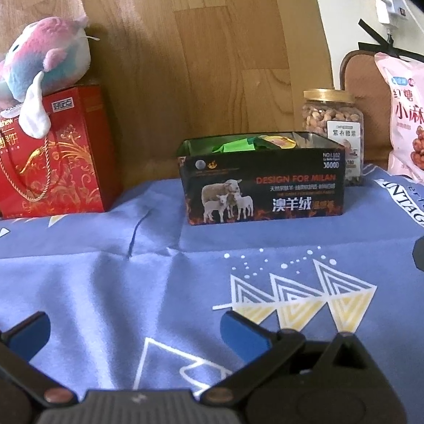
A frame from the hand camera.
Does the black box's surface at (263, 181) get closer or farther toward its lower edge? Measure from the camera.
farther
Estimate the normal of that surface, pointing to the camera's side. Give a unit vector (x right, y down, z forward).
[0.03, 0.40, -0.91]
